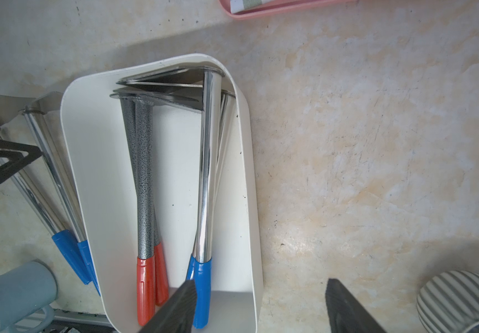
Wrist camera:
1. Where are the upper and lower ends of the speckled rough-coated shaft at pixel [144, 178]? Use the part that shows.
[143, 98] and [146, 258]
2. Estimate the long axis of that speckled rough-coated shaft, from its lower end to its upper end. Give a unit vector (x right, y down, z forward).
[0.06, -0.99, -0.12]
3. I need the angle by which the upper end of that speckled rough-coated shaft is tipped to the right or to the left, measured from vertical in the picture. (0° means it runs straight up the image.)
1 degree to the left
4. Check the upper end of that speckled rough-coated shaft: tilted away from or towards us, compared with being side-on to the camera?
towards us
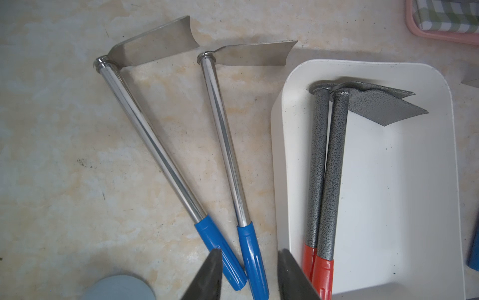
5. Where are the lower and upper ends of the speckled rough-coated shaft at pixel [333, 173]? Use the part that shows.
[324, 259] and [342, 89]
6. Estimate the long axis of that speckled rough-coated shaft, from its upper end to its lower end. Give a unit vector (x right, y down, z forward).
[-0.16, 0.98, -0.10]
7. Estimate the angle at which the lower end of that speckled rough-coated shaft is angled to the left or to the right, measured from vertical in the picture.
6 degrees to the left
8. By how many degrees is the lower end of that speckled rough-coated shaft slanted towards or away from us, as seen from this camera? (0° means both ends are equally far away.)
4 degrees towards us
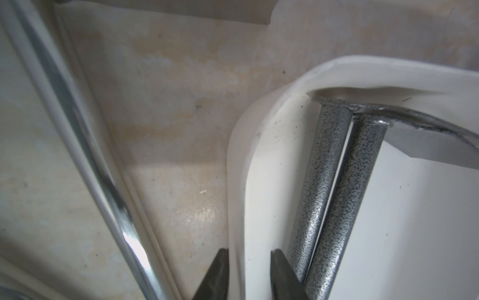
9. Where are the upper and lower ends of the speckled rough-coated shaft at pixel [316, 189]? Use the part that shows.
[339, 105] and [292, 278]
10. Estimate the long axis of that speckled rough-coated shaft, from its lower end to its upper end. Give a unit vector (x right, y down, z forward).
[0.16, -0.96, -0.22]
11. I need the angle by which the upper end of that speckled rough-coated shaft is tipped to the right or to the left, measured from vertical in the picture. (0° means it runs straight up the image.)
15 degrees to the right
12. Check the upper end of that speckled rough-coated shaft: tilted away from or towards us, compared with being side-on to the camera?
towards us
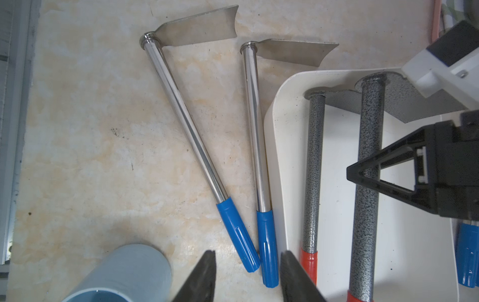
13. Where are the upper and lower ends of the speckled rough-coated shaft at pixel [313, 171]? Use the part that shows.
[317, 92] and [308, 253]
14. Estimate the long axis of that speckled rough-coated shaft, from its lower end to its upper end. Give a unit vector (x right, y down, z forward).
[0.05, -1.00, 0.01]
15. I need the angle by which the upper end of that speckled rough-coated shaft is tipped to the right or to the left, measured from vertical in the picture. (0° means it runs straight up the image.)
3 degrees to the right
